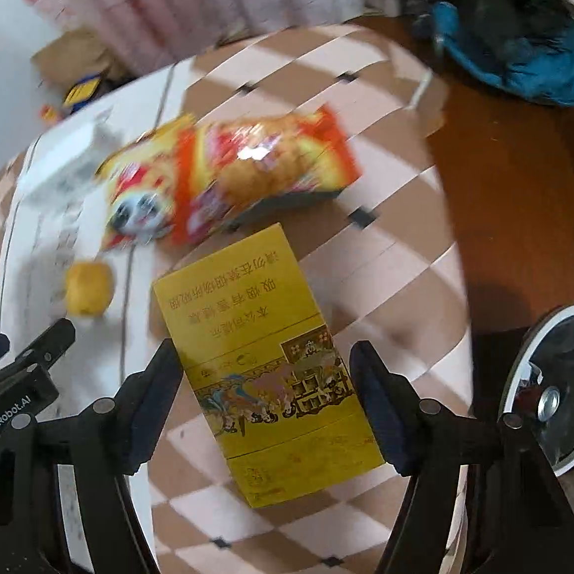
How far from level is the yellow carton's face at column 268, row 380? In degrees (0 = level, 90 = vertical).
9°.
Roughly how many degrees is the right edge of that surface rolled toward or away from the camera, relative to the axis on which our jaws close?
Toward by 6°.
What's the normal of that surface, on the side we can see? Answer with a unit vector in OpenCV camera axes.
(-0.04, -0.16, -0.99)
